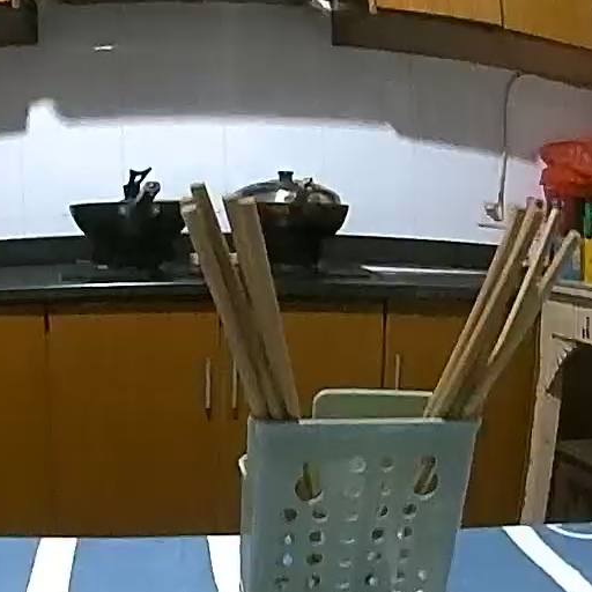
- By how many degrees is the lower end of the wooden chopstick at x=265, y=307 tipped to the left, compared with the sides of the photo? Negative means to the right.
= -14
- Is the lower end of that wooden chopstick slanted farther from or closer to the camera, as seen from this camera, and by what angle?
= farther by 28°
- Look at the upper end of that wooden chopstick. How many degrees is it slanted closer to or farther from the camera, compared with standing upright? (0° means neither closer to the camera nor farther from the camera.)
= closer by 22°
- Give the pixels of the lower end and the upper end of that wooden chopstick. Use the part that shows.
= x=291, y=418 and x=236, y=196
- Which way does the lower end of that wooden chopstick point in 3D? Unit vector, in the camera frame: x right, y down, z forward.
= (0.18, 0.87, 0.46)
